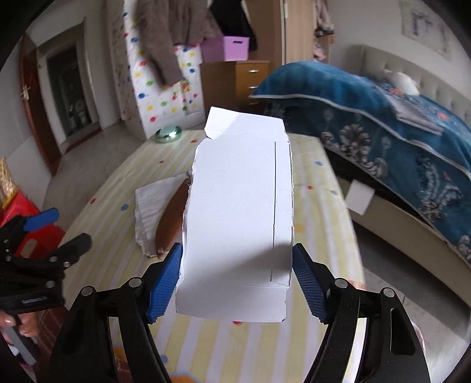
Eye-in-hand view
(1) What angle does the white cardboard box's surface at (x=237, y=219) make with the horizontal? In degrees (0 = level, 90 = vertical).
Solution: 26 deg
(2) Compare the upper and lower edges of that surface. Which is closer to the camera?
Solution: The lower edge
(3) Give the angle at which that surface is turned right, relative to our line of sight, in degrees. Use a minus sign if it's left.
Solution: 4
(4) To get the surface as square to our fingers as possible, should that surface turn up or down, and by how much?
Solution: Turn it down by 36 deg
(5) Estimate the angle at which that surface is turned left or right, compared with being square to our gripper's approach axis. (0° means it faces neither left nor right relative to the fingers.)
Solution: Right by 5 deg
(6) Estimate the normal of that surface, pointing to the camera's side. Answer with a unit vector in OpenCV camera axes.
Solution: (0.06, -0.40, -0.91)
